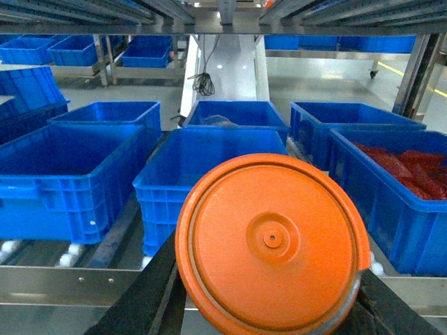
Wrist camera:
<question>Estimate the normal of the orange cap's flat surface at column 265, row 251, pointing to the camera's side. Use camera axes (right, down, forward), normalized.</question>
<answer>[0.02, -0.21, -0.98]</answer>
